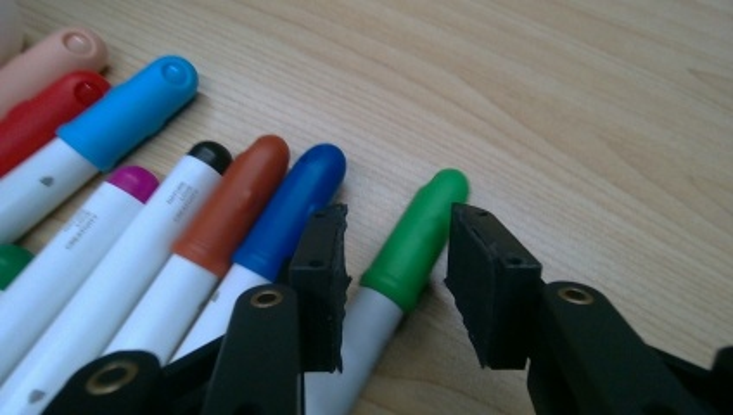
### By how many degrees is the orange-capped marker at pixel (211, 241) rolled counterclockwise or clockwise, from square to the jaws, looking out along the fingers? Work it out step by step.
Ends: upper (278, 137); lower (131, 365)
Axis, lower to upper (right, down, forward): (0.43, -0.84, 0.34)
Fingers: (-0.01, -0.31, 0.95)
Result: 31 degrees clockwise

